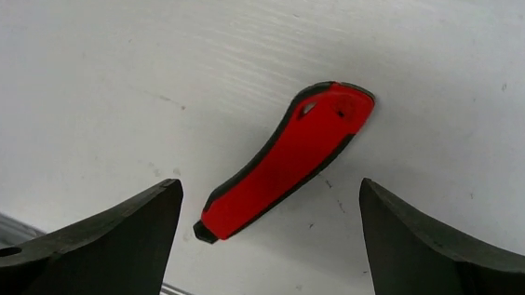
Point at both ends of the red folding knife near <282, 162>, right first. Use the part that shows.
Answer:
<360, 84> and <201, 242>
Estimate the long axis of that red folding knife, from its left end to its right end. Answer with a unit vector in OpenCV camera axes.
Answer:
(0.60, -0.64, -0.48)
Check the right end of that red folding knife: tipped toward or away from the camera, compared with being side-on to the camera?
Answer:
toward the camera
